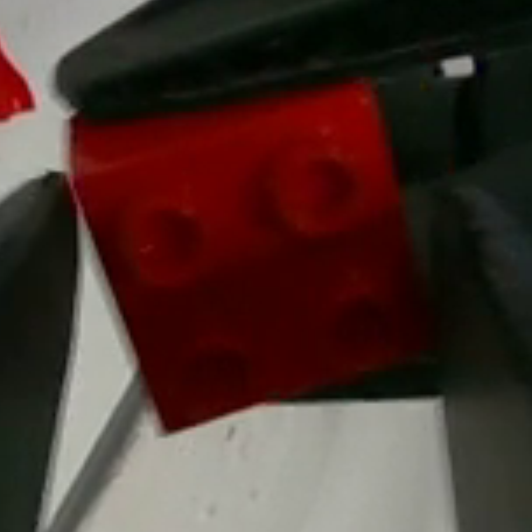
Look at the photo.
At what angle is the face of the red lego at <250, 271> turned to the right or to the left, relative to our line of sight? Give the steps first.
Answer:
Normal (right, down, forward): [0.16, 0.39, -0.91]
Result: 9 degrees right
